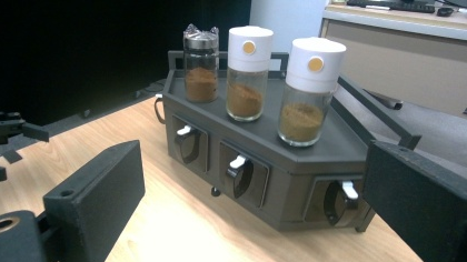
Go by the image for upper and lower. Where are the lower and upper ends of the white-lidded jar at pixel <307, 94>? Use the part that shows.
<295, 146> and <321, 37>
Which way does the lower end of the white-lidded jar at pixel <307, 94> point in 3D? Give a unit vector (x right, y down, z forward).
x=-0.04, y=0.83, z=0.55
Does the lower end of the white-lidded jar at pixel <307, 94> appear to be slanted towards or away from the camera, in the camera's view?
Away from the camera
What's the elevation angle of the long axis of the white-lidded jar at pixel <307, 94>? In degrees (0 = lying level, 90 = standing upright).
89°
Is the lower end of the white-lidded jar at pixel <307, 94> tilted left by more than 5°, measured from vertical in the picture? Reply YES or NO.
YES
